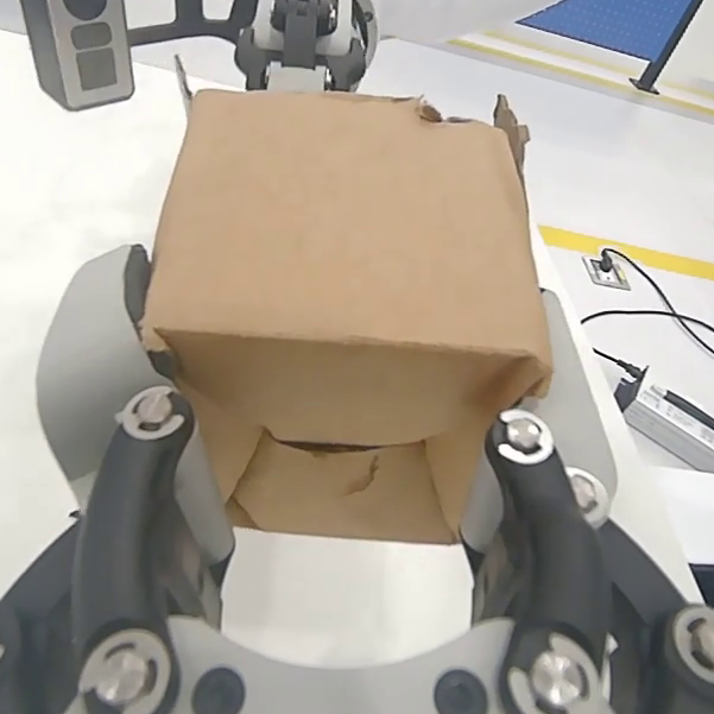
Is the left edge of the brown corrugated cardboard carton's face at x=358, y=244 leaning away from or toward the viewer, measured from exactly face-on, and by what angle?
Toward the viewer by 7°
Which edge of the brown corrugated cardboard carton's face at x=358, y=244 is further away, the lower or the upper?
The upper edge
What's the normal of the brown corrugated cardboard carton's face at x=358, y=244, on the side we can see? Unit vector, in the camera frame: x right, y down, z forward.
(0.09, -0.48, -0.87)
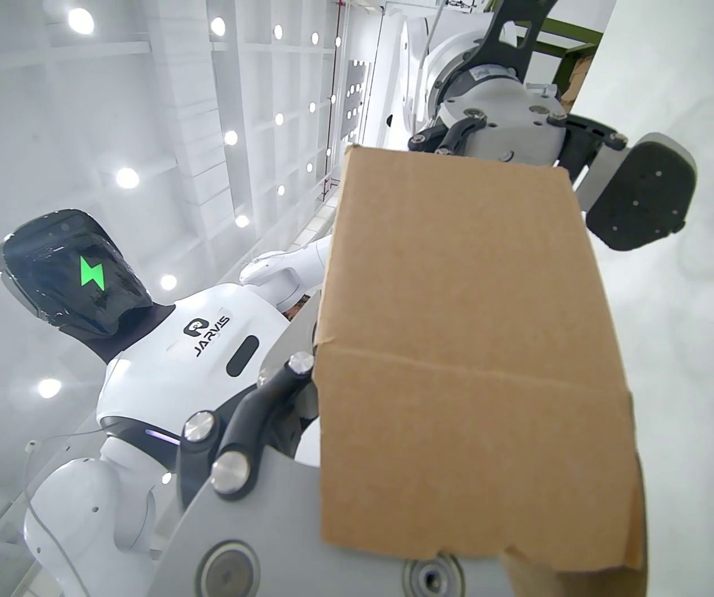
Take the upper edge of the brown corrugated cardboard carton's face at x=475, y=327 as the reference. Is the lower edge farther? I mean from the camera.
No
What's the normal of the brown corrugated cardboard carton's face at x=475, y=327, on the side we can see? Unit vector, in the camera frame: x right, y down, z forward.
(0.03, -0.47, -0.88)
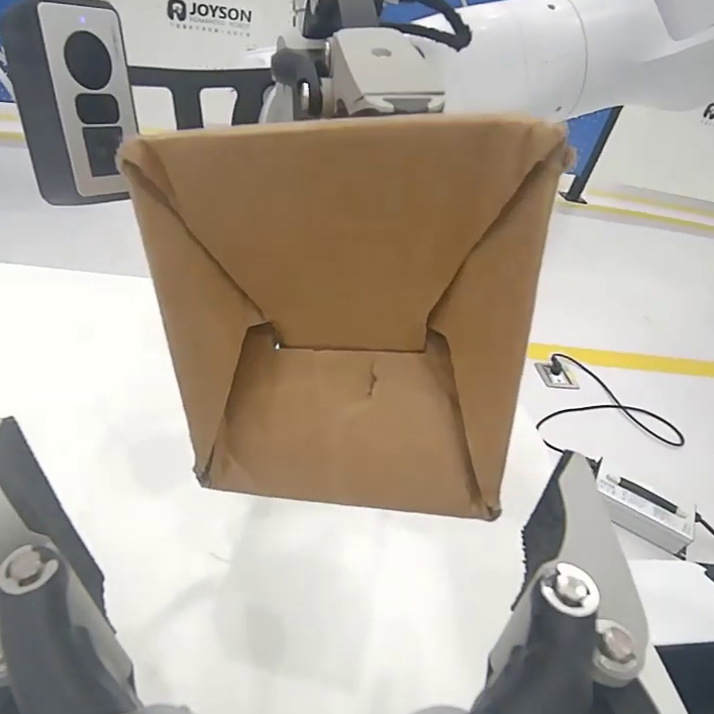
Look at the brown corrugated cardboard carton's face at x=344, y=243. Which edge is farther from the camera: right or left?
The left edge
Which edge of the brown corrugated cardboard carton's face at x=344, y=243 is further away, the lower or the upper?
The lower edge
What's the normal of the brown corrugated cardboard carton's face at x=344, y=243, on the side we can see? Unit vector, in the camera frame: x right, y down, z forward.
(-0.12, 0.69, -0.72)
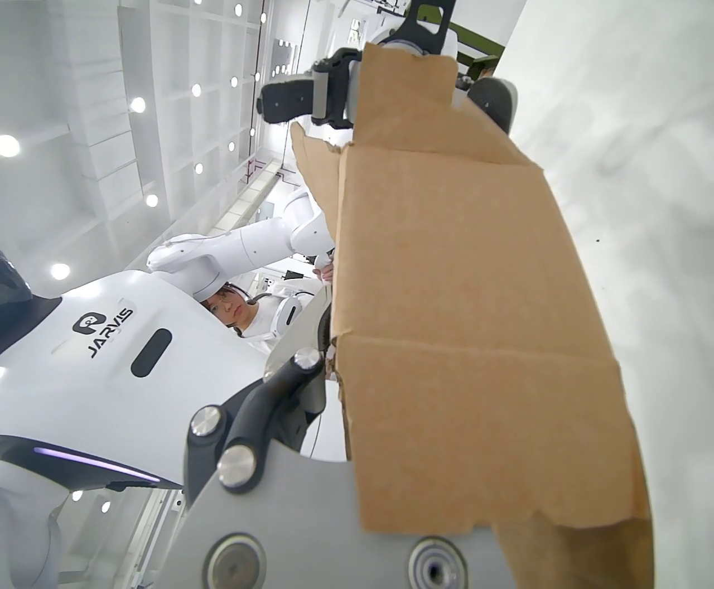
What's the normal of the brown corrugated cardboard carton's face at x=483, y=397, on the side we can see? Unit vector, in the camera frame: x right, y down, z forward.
(0.05, -0.35, -0.94)
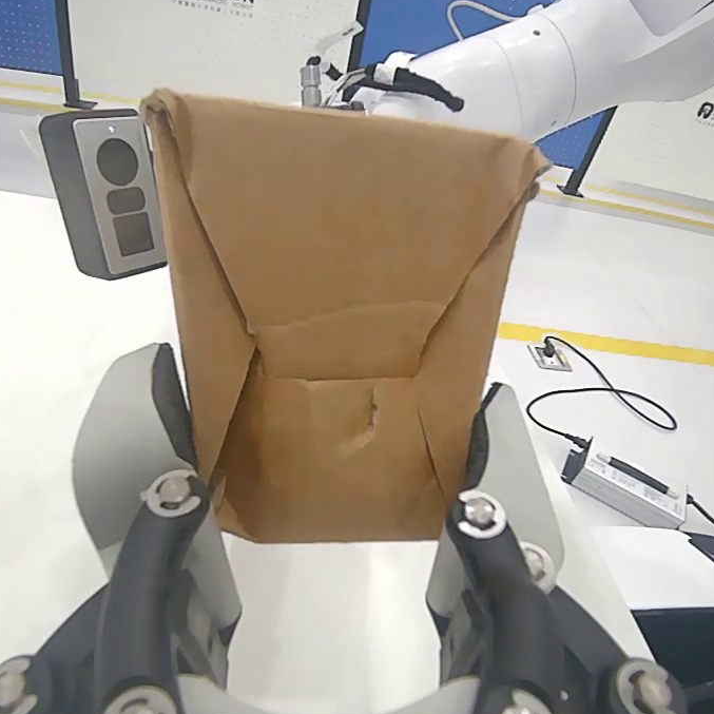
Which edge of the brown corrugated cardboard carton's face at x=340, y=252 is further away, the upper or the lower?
The lower edge
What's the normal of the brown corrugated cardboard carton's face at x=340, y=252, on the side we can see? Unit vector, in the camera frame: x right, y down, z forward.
(0.11, 0.43, -0.89)
